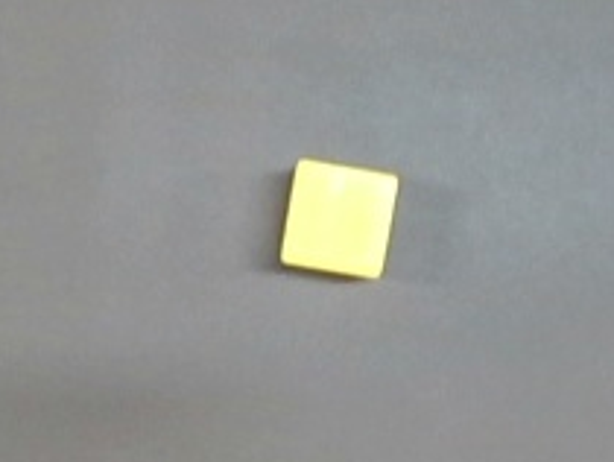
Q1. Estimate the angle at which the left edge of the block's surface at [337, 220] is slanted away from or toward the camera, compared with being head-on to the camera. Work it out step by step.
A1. Normal (right, down, forward): x=0.00, y=-0.03, z=-1.00
Result: 1 degree toward the camera.

